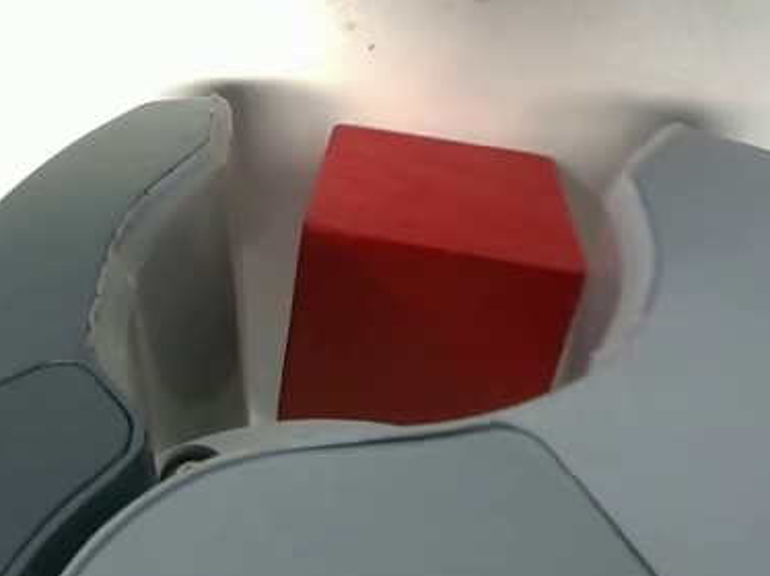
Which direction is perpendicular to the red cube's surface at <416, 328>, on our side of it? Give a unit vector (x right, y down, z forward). (-0.04, 0.48, -0.88)
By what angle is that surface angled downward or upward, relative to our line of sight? 31° down
